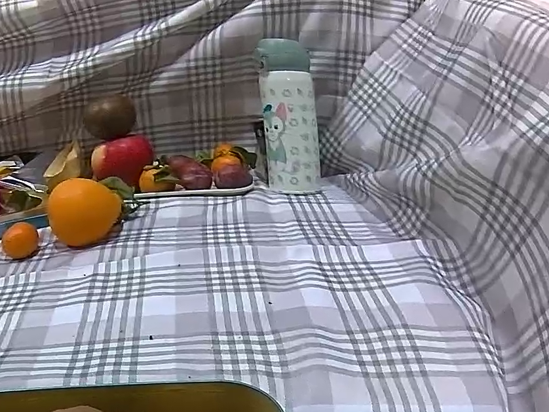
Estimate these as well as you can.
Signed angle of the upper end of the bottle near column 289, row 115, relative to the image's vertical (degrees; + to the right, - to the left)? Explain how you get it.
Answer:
Ends: upper column 279, row 38; lower column 296, row 194
Result: -6
